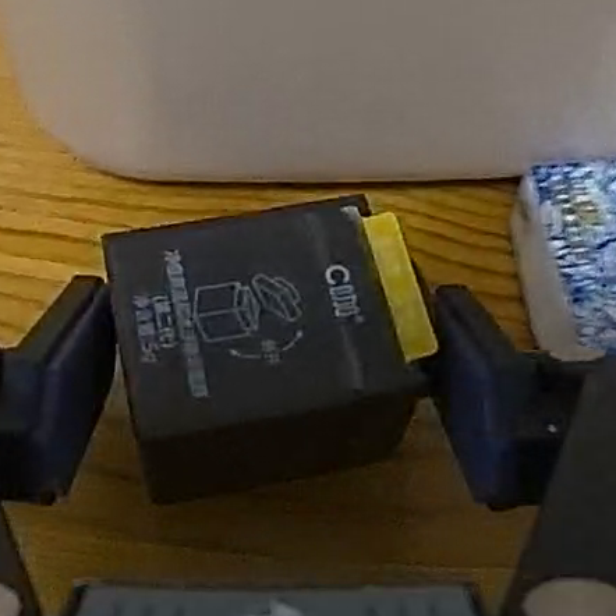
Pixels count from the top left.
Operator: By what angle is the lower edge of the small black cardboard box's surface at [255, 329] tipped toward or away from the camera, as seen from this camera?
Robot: 23 degrees toward the camera
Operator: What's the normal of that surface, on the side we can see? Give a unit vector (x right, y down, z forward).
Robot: x=0.06, y=-0.41, z=-0.91
